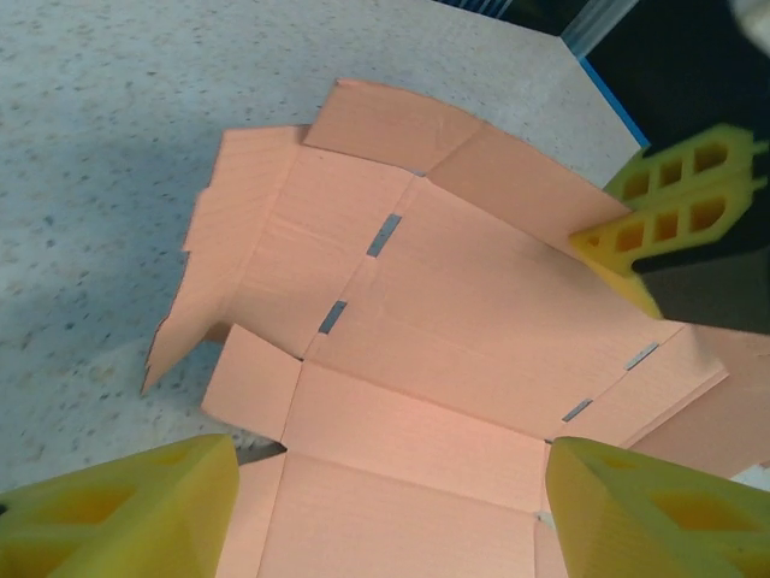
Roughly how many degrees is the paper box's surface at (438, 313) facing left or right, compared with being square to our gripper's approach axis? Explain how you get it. Normal (right, down, forward): (0.07, 0.59, -0.80)
Fingers: (0.02, -0.46, 0.89)
Result: right by 5°
